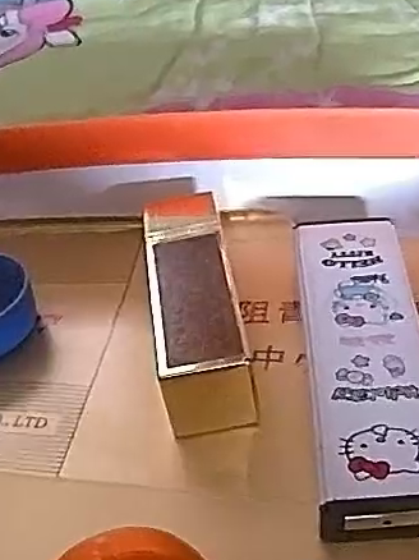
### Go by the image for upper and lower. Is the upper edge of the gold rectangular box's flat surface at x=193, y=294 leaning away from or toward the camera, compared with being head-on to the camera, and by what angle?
49 deg away from the camera.

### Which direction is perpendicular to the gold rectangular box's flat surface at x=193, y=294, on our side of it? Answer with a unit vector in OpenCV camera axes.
[-0.15, -0.76, -0.63]

